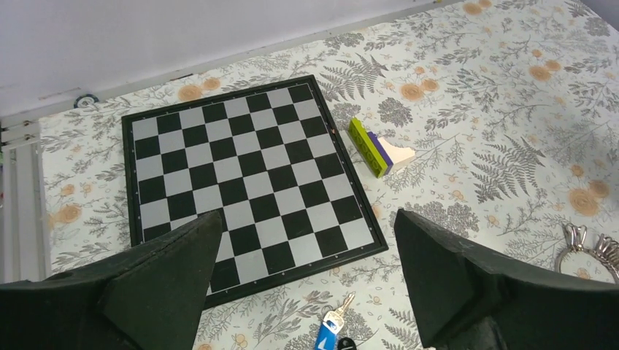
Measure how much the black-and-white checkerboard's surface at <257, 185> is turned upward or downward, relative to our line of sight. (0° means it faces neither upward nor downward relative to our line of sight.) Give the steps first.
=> Normal (right, down, forward): (0.03, -0.45, -0.89)
Result: Up by 25°
